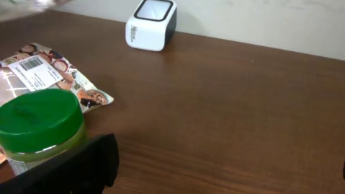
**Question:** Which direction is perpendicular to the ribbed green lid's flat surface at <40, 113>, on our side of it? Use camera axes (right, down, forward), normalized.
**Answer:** (-0.01, -0.79, -0.61)

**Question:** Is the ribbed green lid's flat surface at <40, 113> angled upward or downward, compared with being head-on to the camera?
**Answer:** up

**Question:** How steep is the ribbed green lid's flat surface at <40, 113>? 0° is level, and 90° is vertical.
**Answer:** 1°

